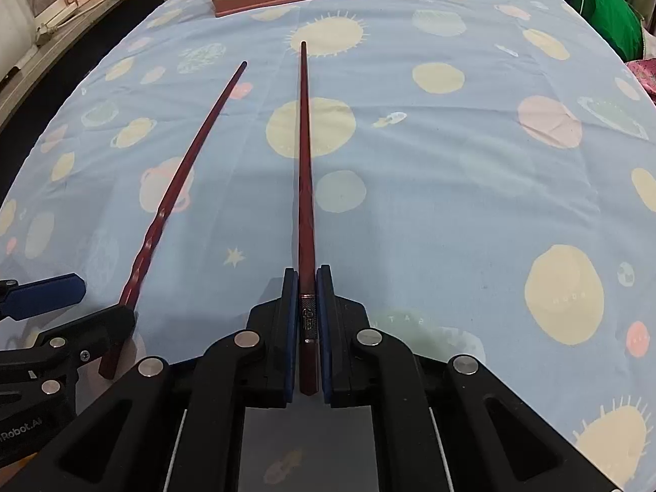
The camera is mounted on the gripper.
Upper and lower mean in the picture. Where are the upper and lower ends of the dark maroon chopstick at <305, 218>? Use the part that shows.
<303, 41> and <309, 394>

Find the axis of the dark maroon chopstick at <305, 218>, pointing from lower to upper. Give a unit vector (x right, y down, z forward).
x=-0.05, y=-0.90, z=0.43

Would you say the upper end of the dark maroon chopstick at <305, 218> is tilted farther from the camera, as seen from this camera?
Yes

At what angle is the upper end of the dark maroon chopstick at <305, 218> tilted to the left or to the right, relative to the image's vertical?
1° left

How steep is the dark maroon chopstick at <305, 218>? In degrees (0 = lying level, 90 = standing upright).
1°

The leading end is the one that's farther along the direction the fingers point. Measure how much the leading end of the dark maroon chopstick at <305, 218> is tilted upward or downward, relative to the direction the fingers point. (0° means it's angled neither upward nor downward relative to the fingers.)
42° up

